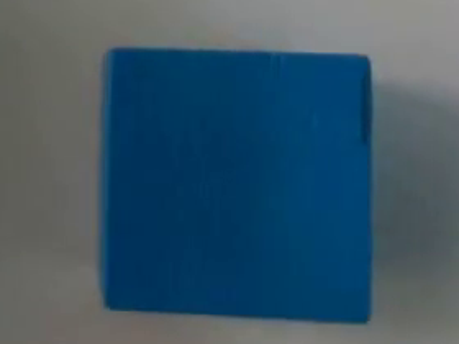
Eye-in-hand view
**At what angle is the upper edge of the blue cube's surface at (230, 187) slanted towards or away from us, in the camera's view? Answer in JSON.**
{"direction": "towards", "degrees": 2}

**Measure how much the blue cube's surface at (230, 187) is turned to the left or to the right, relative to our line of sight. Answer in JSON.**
{"direction": "right", "degrees": 7}

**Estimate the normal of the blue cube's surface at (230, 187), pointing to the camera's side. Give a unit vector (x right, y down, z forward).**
[0.12, 0.01, -0.99]

